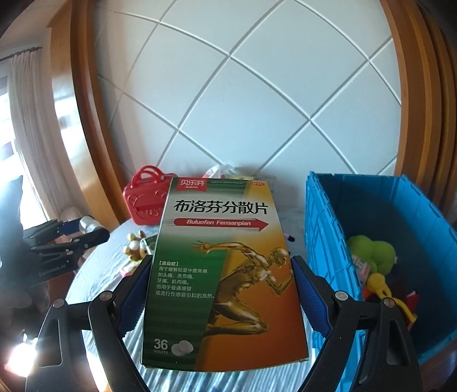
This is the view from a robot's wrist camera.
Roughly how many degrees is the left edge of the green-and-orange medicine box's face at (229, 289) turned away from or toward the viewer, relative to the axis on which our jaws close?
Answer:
toward the viewer by 4 deg
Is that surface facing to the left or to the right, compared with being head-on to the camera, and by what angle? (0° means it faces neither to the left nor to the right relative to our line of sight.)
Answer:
to the right by 6 deg
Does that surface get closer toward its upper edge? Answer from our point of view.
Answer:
no
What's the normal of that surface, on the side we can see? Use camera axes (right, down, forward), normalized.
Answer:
[0.09, -0.73, -0.67]
